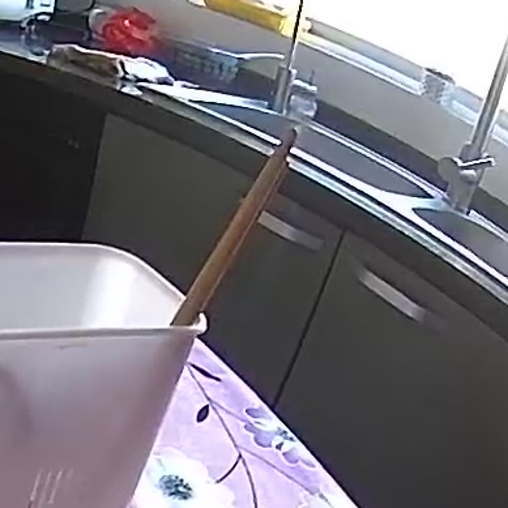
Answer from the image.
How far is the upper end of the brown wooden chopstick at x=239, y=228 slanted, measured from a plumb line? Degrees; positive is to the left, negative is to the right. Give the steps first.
Ends: upper x=296, y=128; lower x=180, y=328
Axis, lower to upper (right, down, forward): x=0.53, y=-0.82, z=-0.21
Up: x=0.34, y=-0.89, z=-0.30
Result: -11
